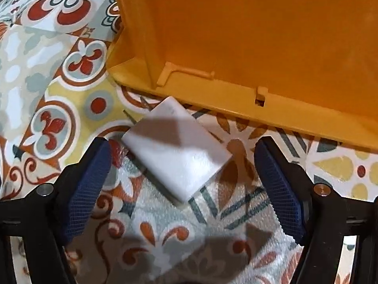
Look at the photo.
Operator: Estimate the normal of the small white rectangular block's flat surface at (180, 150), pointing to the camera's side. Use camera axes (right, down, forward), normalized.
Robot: (0.01, -0.26, -0.97)
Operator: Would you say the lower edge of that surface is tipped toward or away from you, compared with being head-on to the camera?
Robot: toward
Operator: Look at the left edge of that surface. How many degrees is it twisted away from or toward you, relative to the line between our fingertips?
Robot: 1° away
